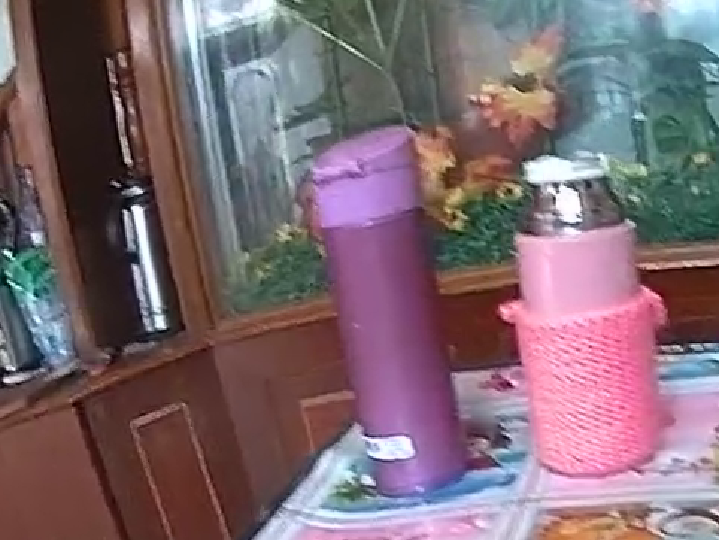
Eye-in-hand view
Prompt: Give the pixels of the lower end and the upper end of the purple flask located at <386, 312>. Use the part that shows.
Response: <423, 492> and <355, 134>

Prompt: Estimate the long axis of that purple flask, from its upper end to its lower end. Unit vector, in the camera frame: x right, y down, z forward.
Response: [0.21, 0.97, 0.12]

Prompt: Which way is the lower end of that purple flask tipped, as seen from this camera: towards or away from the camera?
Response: away

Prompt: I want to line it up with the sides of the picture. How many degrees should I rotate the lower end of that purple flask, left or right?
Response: turn it left by 11 degrees

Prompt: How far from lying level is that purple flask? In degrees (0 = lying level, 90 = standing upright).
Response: 90 degrees

